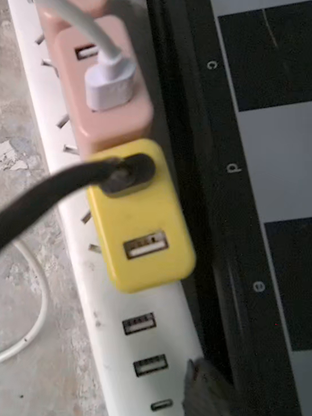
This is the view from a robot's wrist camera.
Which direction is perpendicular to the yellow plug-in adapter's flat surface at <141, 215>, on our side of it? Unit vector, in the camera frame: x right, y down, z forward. x=0.15, y=-0.06, z=-0.99
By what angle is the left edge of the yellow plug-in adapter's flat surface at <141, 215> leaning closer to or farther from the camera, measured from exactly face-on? 7° closer to the camera
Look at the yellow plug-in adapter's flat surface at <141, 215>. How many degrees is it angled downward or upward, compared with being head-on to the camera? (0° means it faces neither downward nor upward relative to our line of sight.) 2° upward
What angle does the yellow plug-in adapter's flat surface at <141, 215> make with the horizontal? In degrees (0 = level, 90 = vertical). 4°
